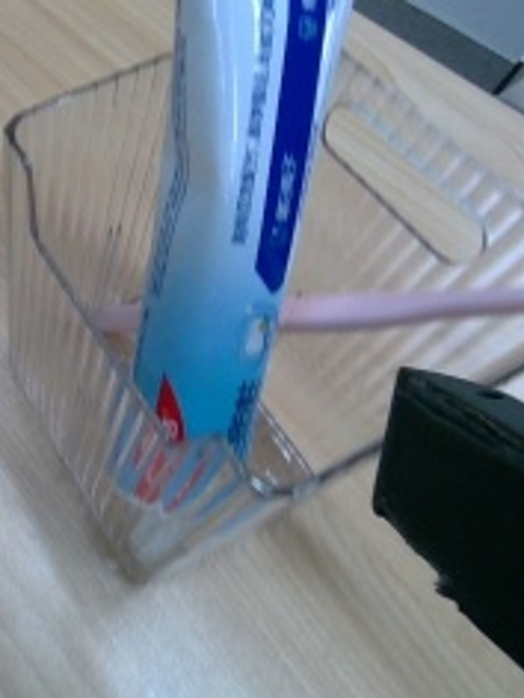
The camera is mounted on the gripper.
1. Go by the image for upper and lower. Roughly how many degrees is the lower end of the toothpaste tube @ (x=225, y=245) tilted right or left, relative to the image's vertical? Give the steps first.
Ends: lower (x=187, y=460); upper (x=267, y=0)
Result: Left by 10 degrees
